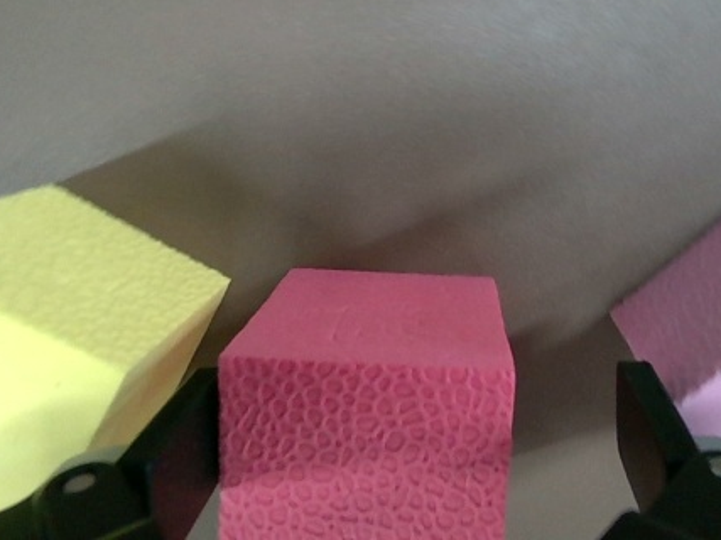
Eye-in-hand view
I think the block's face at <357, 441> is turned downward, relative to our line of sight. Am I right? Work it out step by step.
Normal (right, down, forward): [-0.16, 0.24, -0.96]
Result: yes
